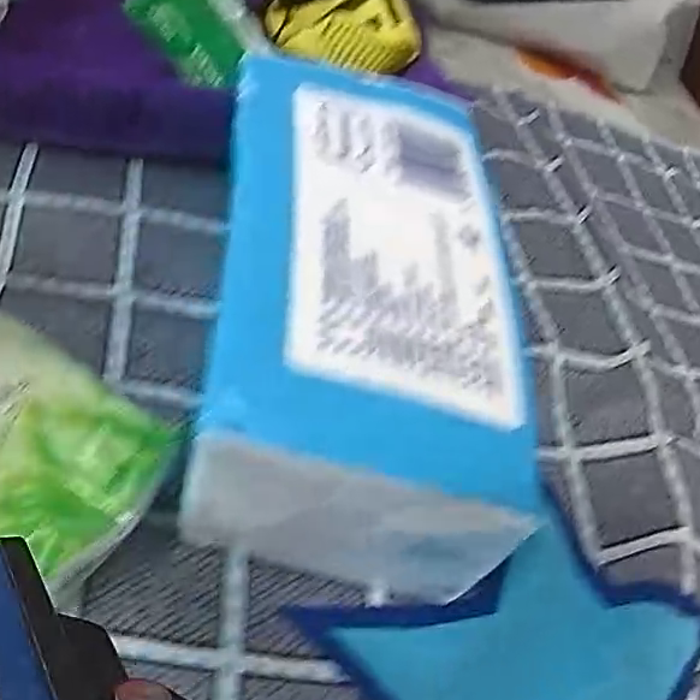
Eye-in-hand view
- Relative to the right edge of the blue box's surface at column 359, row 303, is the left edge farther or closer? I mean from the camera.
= closer
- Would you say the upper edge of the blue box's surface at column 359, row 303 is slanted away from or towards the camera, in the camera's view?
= away from the camera
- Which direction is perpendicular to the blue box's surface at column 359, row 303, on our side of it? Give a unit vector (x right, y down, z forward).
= [0.31, -0.59, -0.75]
